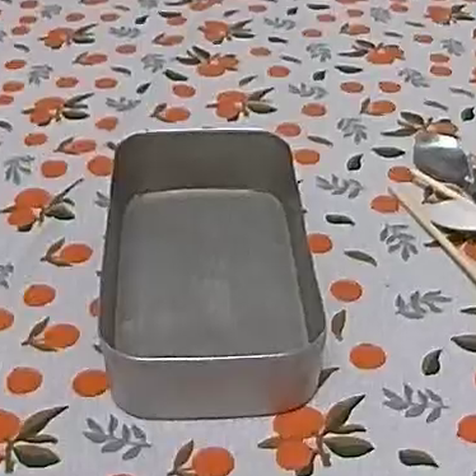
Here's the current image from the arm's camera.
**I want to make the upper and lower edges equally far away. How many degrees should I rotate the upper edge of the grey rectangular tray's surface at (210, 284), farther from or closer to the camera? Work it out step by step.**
Normal (right, down, forward): (0.01, -0.74, -0.68)
Result: turn it 44° closer to the camera

